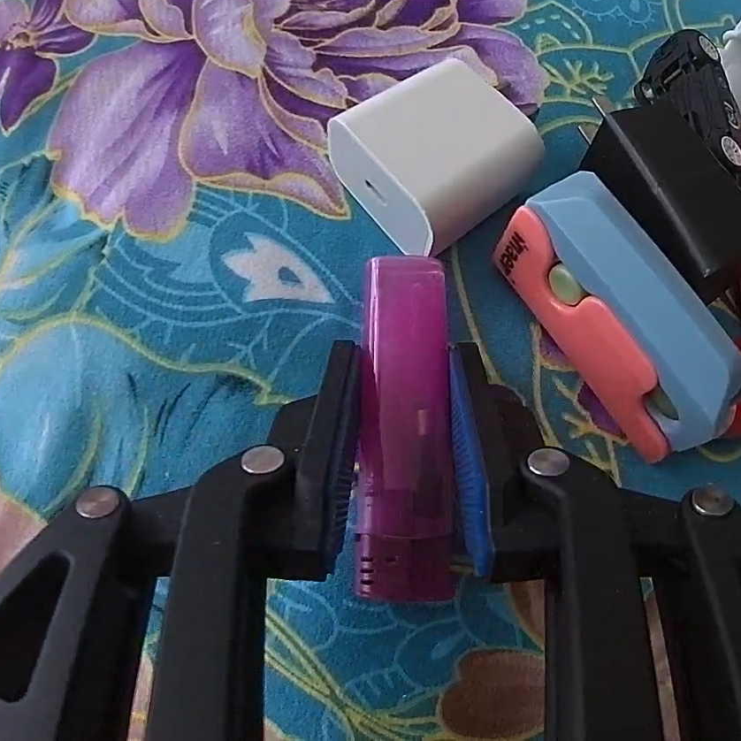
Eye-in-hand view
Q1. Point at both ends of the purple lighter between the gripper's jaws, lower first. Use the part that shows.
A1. (403, 601) and (407, 256)

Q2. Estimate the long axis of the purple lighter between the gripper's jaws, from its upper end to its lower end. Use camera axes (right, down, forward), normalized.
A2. [-0.03, 0.98, -0.20]

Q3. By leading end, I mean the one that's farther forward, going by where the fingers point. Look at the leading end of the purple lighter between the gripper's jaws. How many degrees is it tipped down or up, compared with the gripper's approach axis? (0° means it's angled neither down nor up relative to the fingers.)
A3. Up by 47 degrees.

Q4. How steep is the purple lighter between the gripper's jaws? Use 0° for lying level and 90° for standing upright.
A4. 2 degrees.

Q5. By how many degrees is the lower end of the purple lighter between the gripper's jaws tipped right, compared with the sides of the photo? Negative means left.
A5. -1

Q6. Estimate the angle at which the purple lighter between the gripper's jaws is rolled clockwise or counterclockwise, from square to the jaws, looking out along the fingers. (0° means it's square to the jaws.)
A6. Clockwise by 1 degree.

